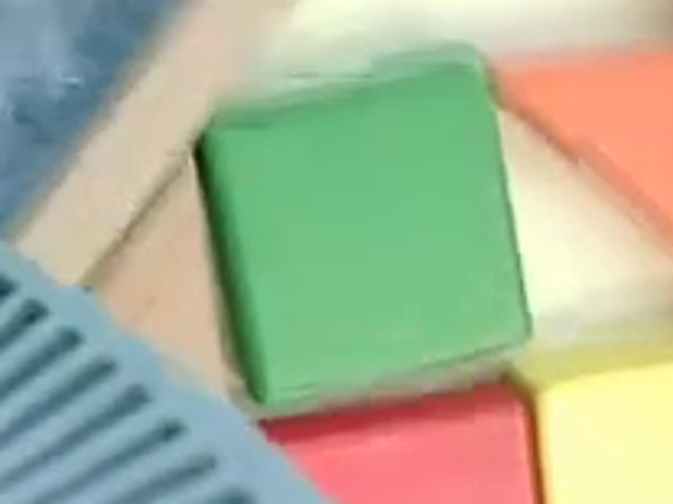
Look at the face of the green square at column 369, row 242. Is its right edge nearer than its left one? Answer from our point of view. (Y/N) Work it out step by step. Normal (right, down, forward): [0.34, 0.26, -0.90]
Result: N
